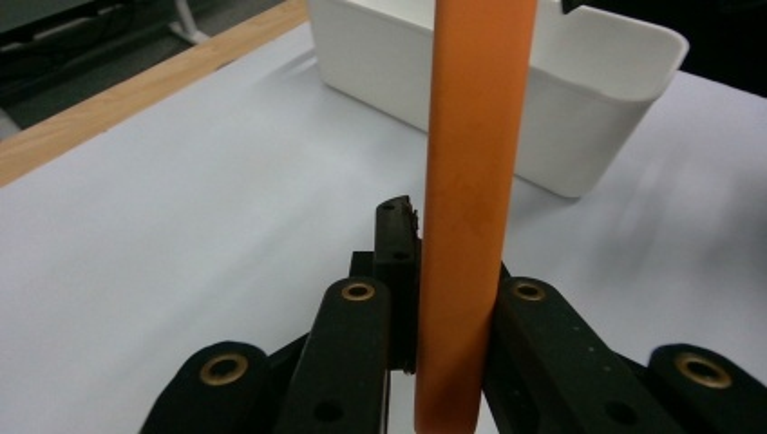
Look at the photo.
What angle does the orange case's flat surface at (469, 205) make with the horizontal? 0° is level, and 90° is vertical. 58°
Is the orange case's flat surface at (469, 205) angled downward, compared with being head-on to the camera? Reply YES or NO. YES
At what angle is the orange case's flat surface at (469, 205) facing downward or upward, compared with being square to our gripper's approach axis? Down by 2°
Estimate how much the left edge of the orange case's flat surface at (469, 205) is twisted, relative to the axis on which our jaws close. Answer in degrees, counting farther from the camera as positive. 6
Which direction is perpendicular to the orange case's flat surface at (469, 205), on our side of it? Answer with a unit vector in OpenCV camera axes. x=-0.11, y=0.34, z=-0.94
